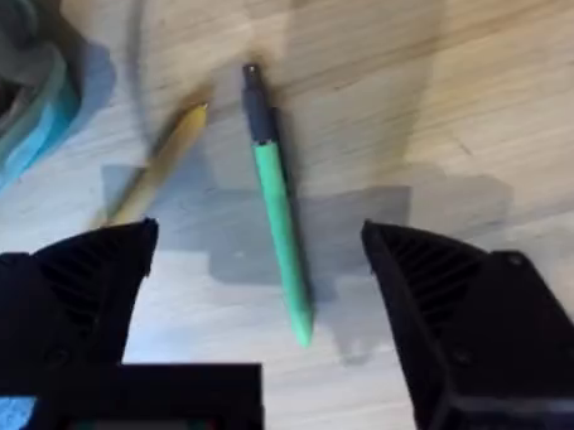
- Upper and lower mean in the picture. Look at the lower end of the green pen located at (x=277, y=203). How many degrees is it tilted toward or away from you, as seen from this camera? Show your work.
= Ends: lower (x=306, y=345); upper (x=249, y=63)
Axis, upper to lower (right, down, forward): x=0.17, y=0.89, z=0.43
Result: 26° away from me
